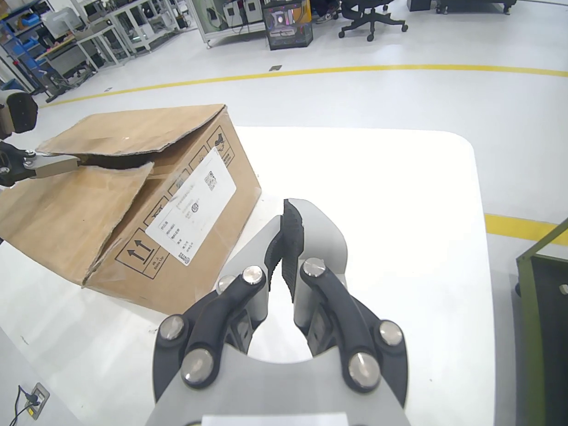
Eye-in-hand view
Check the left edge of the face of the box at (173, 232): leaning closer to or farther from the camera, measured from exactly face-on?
Closer to the camera.

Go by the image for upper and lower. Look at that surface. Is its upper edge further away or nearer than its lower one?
Nearer.

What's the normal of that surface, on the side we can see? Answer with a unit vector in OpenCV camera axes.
[0.91, 0.16, -0.38]

